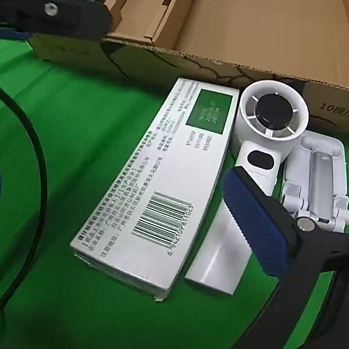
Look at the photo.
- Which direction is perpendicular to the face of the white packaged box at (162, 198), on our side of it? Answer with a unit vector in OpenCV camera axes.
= x=0.07, y=-0.53, z=-0.85
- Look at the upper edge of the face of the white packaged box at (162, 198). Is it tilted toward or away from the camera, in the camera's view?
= Away.
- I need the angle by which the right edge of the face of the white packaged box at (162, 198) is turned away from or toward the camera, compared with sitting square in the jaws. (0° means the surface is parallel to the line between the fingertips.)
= 7 degrees toward.
